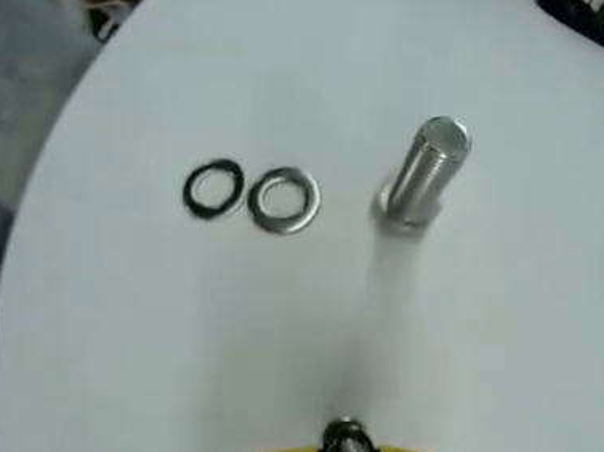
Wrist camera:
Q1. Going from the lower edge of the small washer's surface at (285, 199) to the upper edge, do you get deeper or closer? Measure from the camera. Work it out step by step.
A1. Normal (right, down, forward): x=-0.05, y=-0.37, z=-0.93
Result: Deeper

